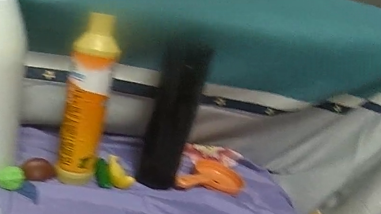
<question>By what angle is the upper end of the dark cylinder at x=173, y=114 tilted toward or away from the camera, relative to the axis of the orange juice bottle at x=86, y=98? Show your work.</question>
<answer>Ends: upper x=193, y=42; lower x=151, y=188
Axis, lower to upper (right, down, forward): [0.29, -0.93, -0.22]
Other ends: upper x=104, y=14; lower x=70, y=184
Other axis, lower to upper: [0.32, -0.93, -0.20]
Result: Toward by 1 deg</answer>
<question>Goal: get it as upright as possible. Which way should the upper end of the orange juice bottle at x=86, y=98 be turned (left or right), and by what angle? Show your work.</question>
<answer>Ends: upper x=104, y=14; lower x=70, y=184
Axis, lower to upper (right, down, forward): [0.32, -0.93, -0.20]
Up: [0.31, -0.91, -0.27]
Result: Turn it left by 1 deg</answer>
